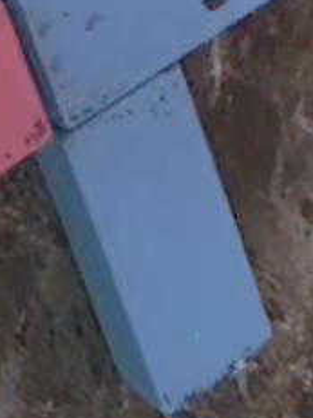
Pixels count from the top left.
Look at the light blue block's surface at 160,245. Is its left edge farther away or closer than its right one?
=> closer
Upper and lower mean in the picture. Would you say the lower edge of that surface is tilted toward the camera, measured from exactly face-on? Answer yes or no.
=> no
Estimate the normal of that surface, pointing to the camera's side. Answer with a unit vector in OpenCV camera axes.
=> (0.60, 0.32, -0.73)
